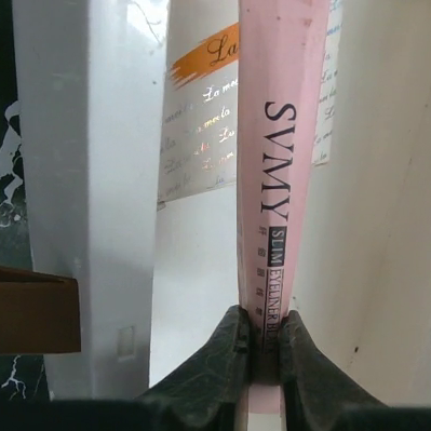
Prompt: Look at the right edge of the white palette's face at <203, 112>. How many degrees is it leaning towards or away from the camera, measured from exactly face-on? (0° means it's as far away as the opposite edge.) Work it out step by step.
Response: Normal (right, down, forward): (0.48, 0.40, -0.78)
Result: away by 28 deg

